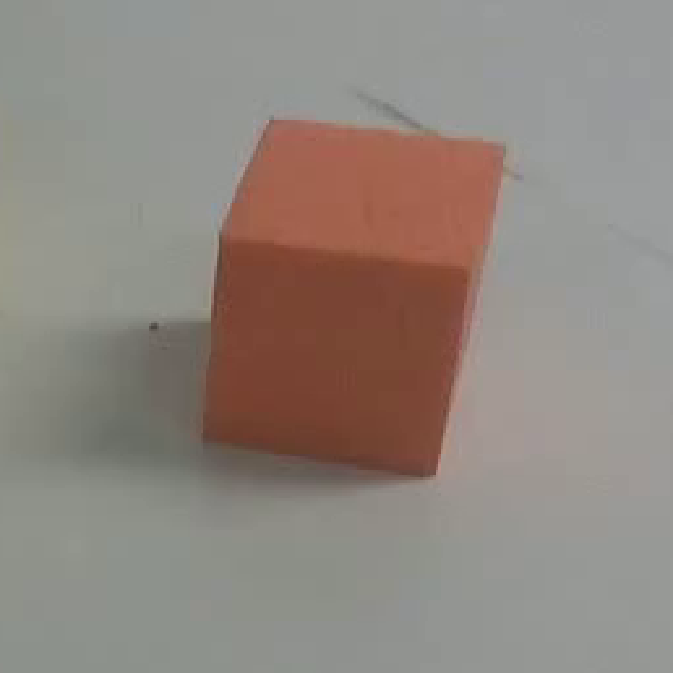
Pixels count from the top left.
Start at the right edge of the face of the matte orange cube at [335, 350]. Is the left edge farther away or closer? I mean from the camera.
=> Farther away.
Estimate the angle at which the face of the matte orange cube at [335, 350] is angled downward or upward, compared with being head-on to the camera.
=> 34 deg downward.
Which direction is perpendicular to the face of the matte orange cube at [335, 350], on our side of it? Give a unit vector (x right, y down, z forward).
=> x=-0.16, y=0.54, z=-0.82
